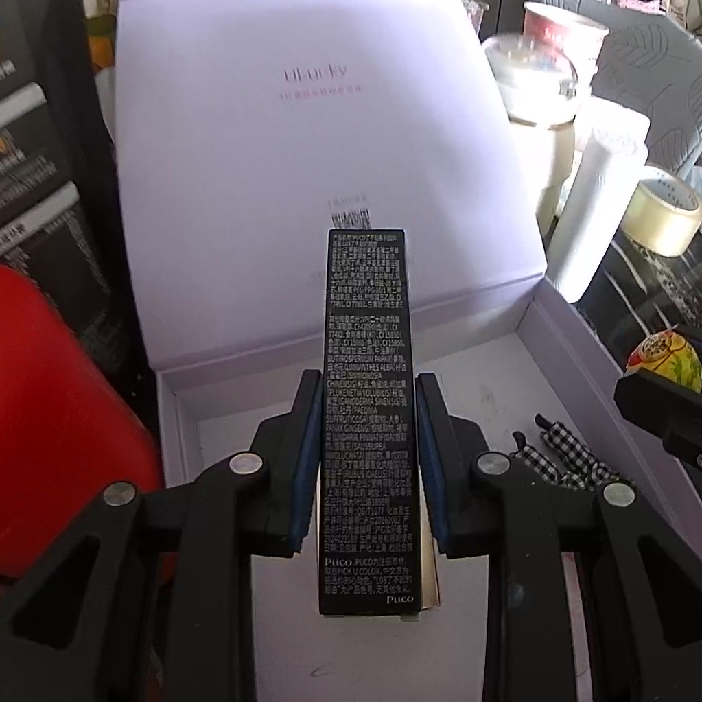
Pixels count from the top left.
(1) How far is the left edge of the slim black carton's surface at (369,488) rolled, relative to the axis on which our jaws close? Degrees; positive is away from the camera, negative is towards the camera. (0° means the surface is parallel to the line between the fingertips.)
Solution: -2
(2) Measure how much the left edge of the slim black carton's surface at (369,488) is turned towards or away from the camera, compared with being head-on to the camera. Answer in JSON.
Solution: {"direction": "towards", "degrees": 3}
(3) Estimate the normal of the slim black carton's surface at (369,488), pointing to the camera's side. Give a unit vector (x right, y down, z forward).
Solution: [0.02, -0.35, -0.94]
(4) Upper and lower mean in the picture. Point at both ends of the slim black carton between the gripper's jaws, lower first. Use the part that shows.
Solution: (369,616) and (367,228)
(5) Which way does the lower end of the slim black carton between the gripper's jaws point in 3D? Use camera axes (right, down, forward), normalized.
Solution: [-0.01, 0.93, -0.37]
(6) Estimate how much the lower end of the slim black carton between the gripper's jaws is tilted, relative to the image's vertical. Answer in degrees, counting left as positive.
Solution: 0
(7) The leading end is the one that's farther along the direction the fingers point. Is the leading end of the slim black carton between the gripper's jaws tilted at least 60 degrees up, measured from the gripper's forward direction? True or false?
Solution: false
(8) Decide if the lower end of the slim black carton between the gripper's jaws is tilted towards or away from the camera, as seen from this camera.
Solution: towards
